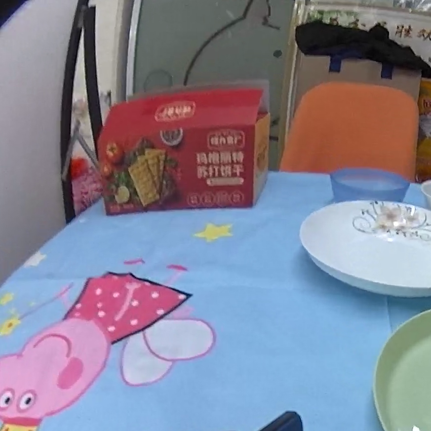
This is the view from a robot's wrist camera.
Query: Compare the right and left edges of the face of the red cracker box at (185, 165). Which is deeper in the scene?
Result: The left edge
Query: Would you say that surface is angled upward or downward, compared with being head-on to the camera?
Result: Downward
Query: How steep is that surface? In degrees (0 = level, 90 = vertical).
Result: 89 degrees
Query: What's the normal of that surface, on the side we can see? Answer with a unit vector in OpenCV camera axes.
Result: x=-0.25, y=0.36, z=-0.90
